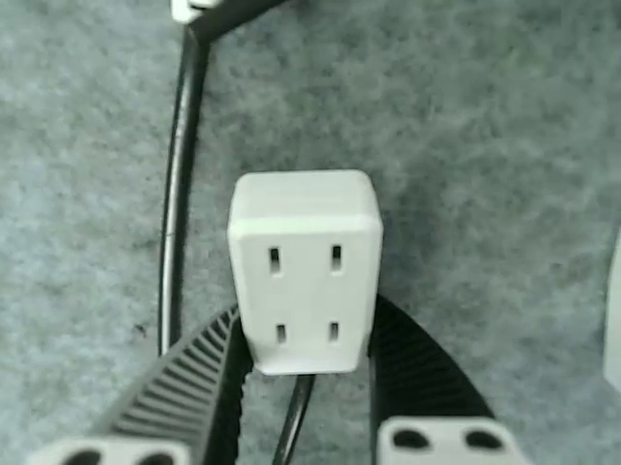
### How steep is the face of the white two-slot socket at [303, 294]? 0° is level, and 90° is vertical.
11°

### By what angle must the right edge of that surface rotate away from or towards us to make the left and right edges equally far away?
turn it 3° away from us

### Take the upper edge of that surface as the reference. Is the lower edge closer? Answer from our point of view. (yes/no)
no

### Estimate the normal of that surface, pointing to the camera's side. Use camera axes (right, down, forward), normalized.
(-0.02, 0.63, -0.78)

